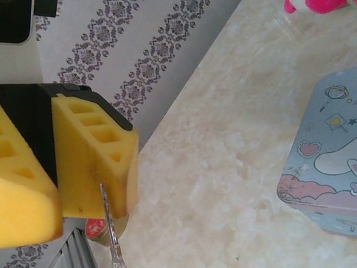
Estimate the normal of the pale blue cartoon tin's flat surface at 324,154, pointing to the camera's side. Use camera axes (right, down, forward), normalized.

(-0.70, -0.53, -0.49)

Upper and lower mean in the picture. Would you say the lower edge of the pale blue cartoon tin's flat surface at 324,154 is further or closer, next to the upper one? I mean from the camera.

closer

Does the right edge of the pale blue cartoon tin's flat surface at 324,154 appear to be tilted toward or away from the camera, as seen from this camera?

toward

